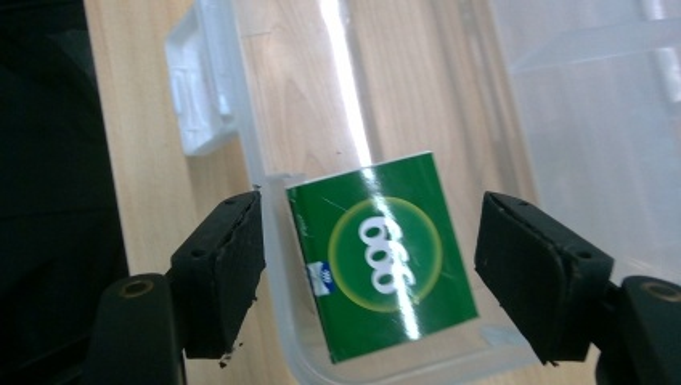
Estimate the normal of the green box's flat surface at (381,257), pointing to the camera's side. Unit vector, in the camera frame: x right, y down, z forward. (0.11, -0.09, -0.99)
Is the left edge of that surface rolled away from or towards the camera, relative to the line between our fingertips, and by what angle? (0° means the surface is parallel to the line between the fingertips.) 6 deg towards the camera
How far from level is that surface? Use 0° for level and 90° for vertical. 1 deg
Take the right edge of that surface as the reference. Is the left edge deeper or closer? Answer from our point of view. closer
